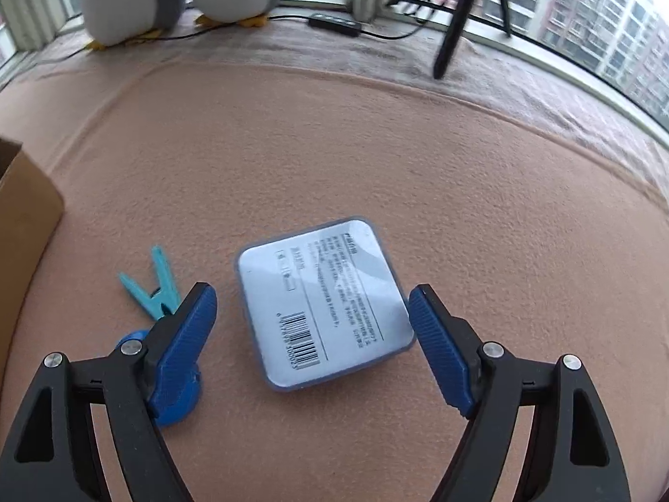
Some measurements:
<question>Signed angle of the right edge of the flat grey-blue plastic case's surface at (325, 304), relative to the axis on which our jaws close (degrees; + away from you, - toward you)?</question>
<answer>-1</answer>
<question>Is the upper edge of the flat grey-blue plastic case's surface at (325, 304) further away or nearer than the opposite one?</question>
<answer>further away</answer>
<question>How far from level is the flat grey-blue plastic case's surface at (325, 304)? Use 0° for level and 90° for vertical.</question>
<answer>1°</answer>
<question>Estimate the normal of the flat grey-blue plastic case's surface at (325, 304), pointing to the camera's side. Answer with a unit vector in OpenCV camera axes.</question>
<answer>(0.06, -0.41, -0.91)</answer>
